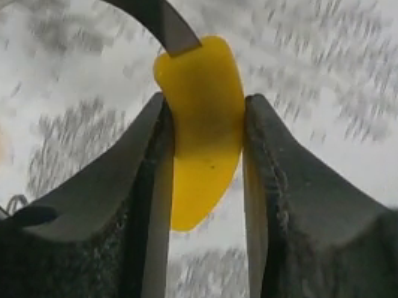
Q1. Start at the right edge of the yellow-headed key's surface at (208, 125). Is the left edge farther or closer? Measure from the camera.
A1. closer

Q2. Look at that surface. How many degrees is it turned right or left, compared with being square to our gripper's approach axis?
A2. 11 degrees right

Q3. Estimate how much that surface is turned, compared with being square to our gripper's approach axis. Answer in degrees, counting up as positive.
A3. 15

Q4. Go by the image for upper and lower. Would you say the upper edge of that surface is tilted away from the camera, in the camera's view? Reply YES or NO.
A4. NO

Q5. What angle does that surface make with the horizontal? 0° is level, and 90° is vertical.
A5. 12 degrees

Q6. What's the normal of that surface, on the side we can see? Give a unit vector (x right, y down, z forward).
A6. (0.16, 0.71, -0.68)

